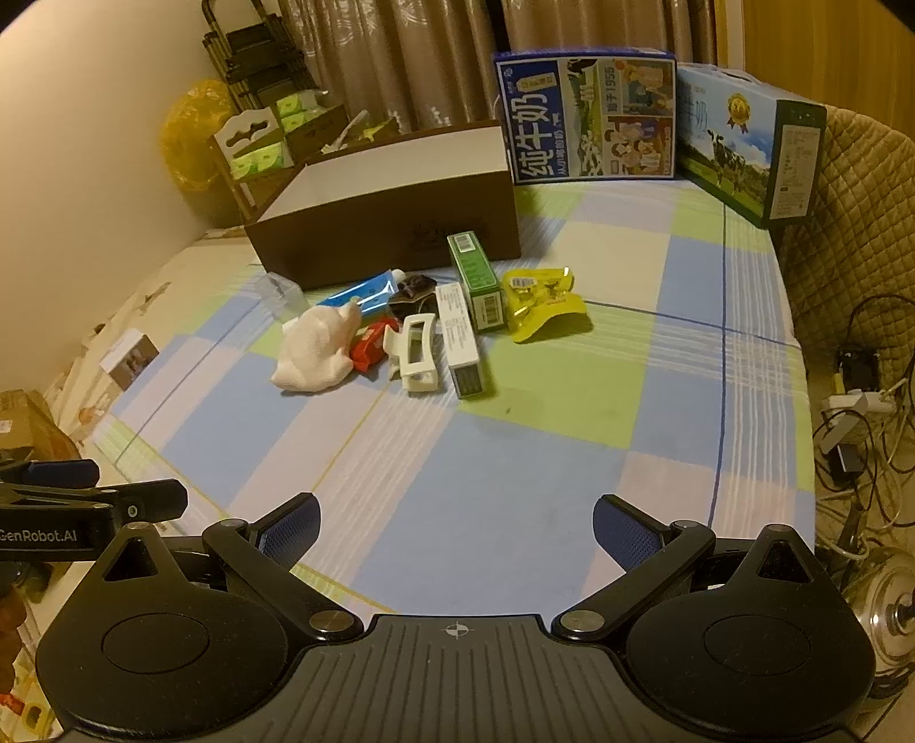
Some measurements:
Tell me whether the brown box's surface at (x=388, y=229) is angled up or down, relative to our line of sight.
down

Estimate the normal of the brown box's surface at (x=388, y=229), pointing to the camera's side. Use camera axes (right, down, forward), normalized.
x=-0.05, y=0.75, z=-0.66

